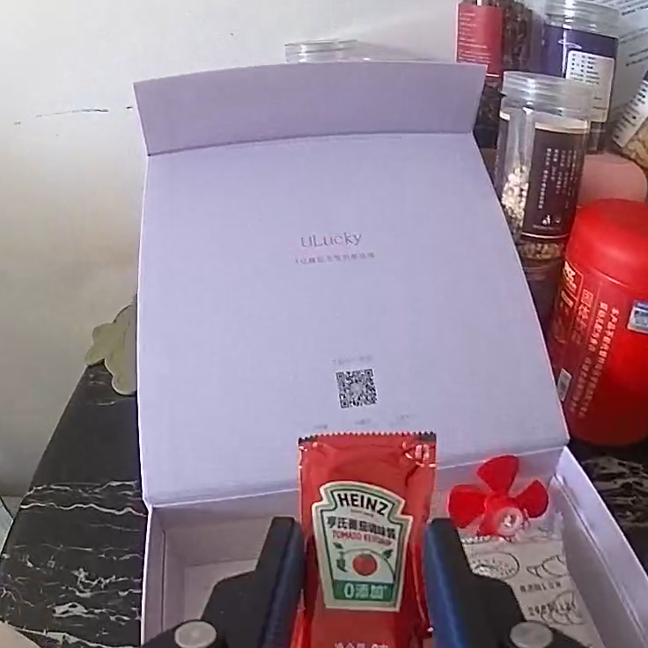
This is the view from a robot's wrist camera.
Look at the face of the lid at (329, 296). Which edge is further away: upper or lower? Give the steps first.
Normal (right, down, forward): (0.04, -0.44, -0.90)
Result: The upper edge
